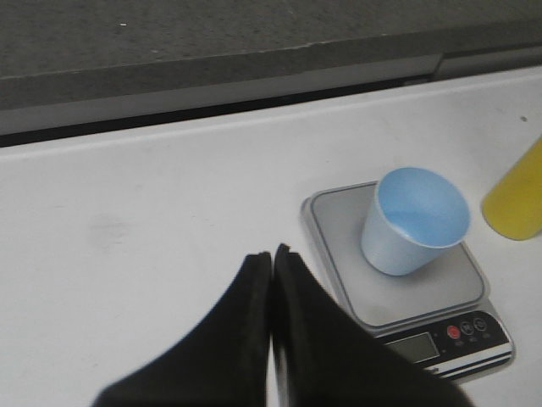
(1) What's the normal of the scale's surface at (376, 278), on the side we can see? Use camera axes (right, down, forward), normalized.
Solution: [0.10, -0.52, -0.85]
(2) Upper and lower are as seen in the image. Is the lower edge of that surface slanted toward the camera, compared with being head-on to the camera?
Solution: Yes.
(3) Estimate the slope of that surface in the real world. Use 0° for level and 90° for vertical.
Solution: 1 degree.
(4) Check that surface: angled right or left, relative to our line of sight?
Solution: Right.
